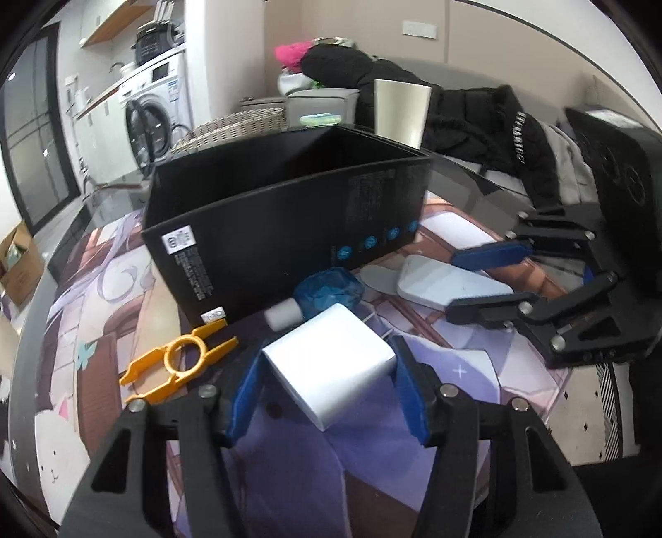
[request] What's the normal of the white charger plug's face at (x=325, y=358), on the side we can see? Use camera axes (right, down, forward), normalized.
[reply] (0.03, -0.72, -0.69)
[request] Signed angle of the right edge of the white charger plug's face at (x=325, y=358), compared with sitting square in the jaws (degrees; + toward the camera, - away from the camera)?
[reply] -1
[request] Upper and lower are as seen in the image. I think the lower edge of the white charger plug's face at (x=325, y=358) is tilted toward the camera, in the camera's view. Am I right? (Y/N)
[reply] Y
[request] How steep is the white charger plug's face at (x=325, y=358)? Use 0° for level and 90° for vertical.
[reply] 2°
